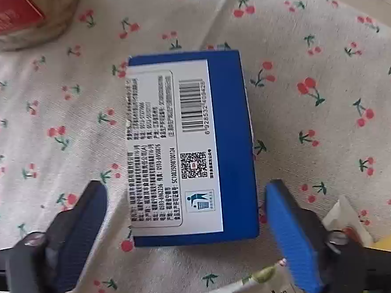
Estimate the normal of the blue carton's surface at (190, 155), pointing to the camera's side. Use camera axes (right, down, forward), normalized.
x=0.00, y=-0.14, z=-0.99
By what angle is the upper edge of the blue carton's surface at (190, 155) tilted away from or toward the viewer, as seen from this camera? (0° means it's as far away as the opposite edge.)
6° away
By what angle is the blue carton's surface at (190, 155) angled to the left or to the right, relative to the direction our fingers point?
2° left
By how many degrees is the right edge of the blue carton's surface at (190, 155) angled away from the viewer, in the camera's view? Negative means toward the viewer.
-1
